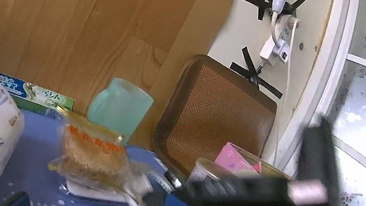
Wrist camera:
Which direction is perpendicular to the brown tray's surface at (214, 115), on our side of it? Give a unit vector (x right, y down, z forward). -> (0.49, 0.19, -0.85)
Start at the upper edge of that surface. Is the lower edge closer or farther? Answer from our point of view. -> farther
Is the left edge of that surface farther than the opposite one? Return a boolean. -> false
